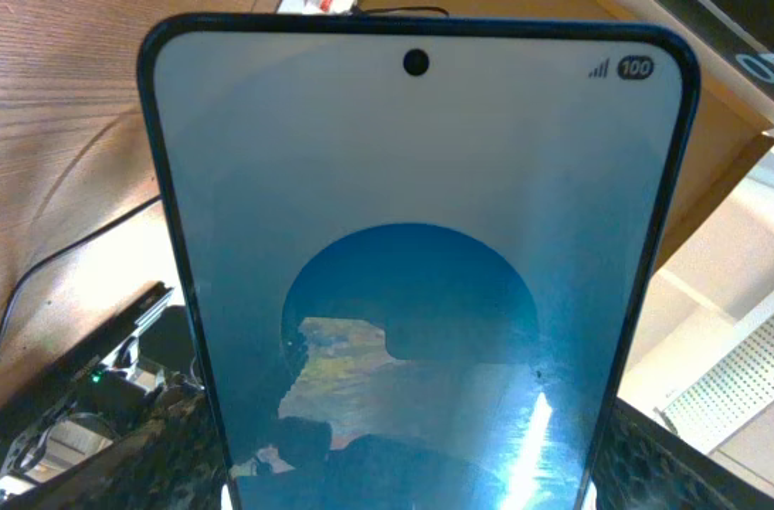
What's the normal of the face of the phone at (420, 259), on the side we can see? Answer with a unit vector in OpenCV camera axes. (-0.06, 0.40, -0.91)
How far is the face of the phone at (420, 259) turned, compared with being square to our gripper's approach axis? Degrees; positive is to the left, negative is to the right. 0
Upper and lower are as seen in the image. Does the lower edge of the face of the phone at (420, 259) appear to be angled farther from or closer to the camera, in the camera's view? farther
